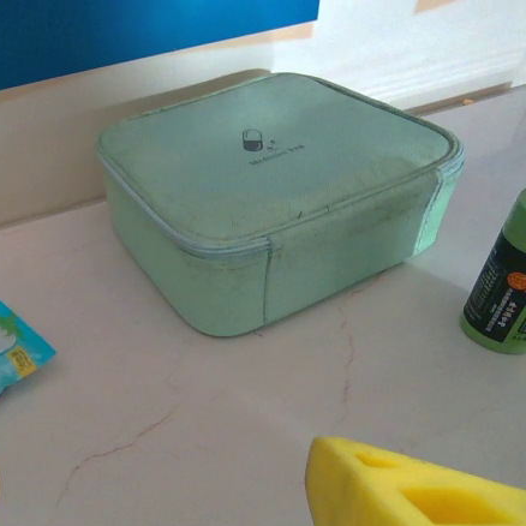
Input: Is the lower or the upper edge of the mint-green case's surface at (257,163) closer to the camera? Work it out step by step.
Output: Normal (right, down, forward): [0.06, -0.76, -0.65]
Result: the lower edge
